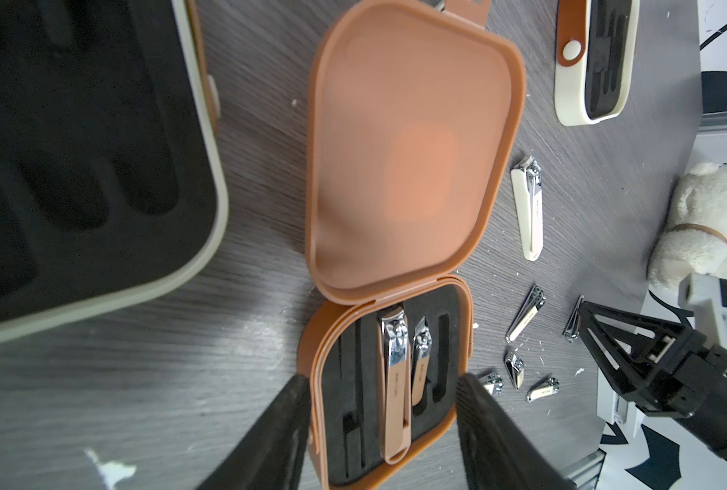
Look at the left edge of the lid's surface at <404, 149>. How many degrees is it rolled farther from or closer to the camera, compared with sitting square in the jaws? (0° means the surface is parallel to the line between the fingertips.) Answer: closer to the camera by 34 deg
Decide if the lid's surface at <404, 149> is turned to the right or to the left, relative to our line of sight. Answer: to the right
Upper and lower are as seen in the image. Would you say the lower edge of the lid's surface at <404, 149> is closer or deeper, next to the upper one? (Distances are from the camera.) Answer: deeper
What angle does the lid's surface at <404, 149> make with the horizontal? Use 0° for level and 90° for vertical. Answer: 13 deg
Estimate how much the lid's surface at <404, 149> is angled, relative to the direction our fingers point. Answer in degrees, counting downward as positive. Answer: 2
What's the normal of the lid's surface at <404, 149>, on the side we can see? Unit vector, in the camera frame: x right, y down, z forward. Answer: [0.52, 0.41, -0.75]
